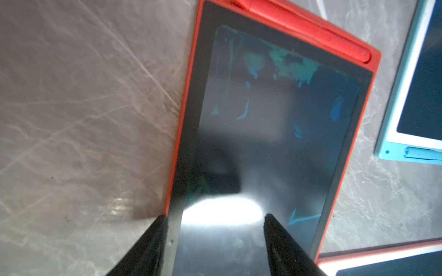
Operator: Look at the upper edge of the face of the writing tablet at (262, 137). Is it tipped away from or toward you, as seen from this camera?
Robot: Toward.
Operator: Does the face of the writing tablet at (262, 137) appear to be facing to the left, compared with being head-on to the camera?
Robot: Nope.
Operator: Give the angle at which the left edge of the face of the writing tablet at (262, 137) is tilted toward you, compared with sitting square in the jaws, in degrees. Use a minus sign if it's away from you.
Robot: 14
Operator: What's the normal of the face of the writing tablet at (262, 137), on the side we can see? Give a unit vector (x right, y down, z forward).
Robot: [0.27, 0.21, -0.94]
